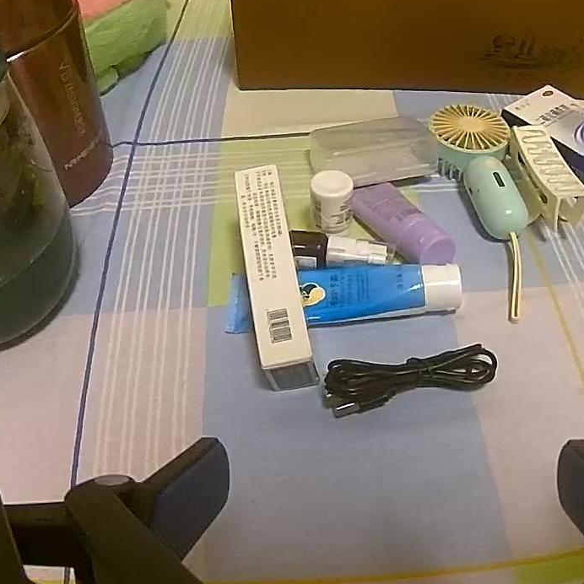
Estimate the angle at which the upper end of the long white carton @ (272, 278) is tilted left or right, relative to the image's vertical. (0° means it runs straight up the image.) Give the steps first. Ends: upper (257, 167); lower (290, 389)
Result: Left by 9°
